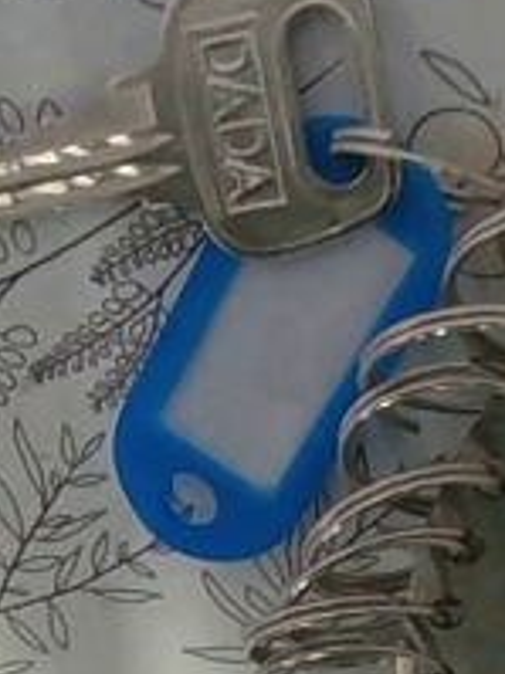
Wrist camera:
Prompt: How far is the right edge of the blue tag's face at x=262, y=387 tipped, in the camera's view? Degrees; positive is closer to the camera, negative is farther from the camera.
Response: 16

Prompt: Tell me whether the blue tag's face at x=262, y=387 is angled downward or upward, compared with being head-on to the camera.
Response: down

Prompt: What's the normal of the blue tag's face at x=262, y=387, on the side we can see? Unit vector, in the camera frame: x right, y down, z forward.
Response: x=-0.27, y=0.24, z=-0.93

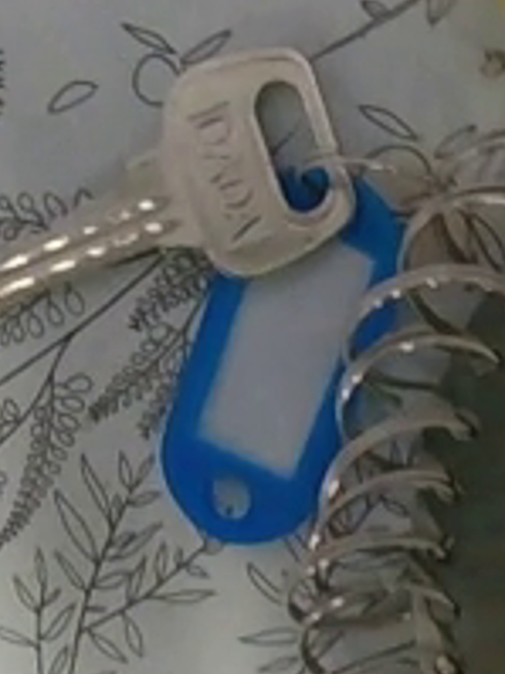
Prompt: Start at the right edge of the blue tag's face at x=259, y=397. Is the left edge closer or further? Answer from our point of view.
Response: further

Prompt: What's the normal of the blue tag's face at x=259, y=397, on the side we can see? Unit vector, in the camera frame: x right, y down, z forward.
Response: x=-0.25, y=0.06, z=-0.97

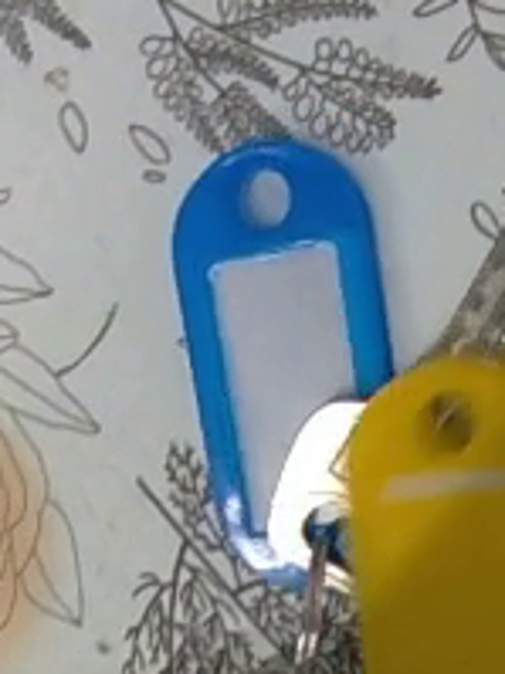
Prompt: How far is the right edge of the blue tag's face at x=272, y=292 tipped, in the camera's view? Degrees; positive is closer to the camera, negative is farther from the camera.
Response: 19

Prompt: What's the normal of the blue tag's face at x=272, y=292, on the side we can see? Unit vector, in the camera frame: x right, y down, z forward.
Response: x=-0.33, y=0.09, z=-0.94

